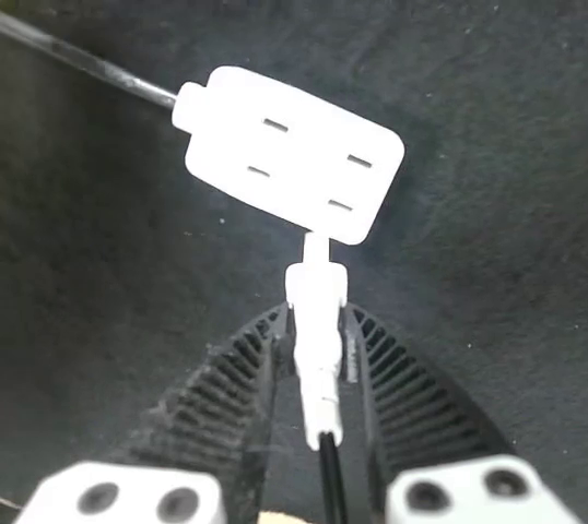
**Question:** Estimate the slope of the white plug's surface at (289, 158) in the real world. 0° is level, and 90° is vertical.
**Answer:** 8 deg

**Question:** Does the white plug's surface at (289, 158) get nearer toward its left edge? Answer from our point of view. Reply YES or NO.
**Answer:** NO

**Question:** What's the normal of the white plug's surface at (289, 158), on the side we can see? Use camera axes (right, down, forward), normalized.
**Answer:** [-0.17, 0.31, -0.94]

